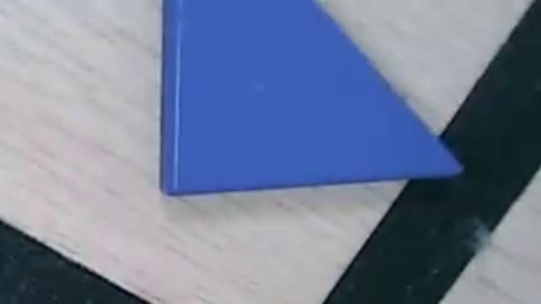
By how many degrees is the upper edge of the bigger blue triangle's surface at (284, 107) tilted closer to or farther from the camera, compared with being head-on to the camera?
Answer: 2 degrees closer to the camera
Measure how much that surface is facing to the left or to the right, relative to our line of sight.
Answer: 18 degrees to the right
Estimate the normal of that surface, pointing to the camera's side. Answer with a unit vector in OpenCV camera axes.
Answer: [0.30, 0.07, -0.95]
